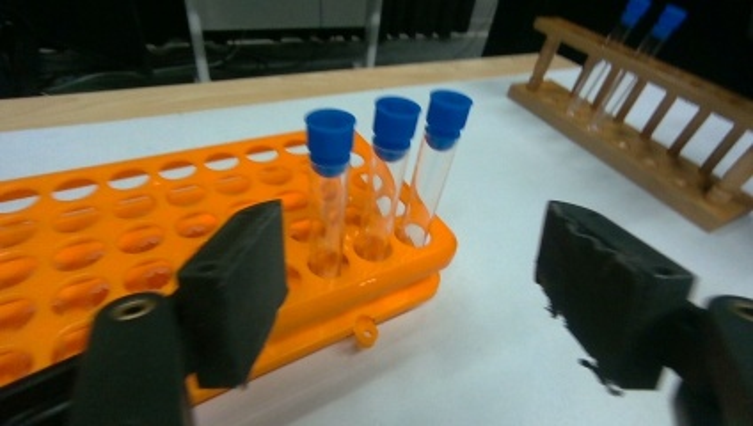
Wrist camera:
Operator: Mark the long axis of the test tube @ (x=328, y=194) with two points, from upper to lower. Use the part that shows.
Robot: (x=331, y=109) and (x=325, y=277)
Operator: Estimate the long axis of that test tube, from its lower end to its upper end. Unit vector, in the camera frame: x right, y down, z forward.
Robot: x=0.11, y=-0.72, z=-0.68
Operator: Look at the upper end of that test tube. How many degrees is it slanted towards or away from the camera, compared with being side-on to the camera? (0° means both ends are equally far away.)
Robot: 43° towards
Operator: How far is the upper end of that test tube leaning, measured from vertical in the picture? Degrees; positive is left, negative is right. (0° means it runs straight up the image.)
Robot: -2
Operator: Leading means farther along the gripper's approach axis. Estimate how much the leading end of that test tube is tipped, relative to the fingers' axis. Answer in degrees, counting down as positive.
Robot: 64
